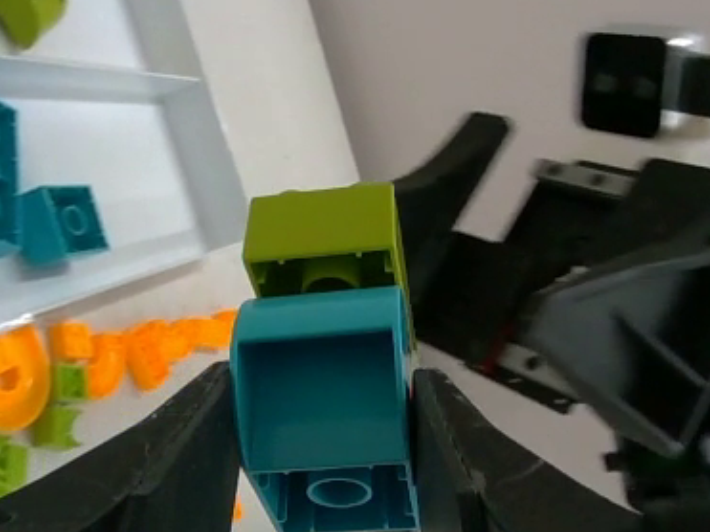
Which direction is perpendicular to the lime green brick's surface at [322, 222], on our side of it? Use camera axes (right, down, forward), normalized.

(-0.01, -0.69, -0.73)

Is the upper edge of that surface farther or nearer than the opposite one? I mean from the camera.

Farther.

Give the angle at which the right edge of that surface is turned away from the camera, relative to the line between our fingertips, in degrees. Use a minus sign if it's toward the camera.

0

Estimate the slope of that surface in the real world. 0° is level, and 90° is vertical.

66°.

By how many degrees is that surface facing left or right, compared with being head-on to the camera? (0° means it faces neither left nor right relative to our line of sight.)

Left by 4°.

